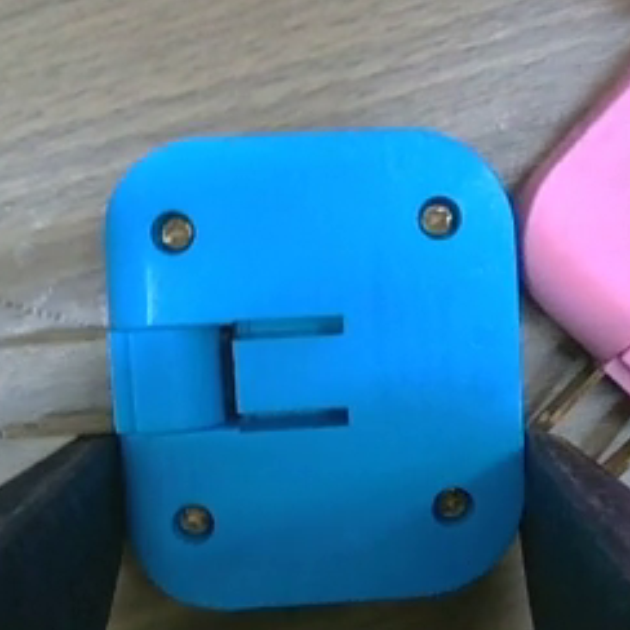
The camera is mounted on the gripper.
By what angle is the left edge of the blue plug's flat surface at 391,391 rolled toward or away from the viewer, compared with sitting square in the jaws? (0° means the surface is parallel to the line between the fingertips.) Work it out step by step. Normal (right, down, forward): (-0.02, 0.05, -1.00)
Line between the fingertips: (1.00, -0.01, -0.05)
Result: Toward by 1°
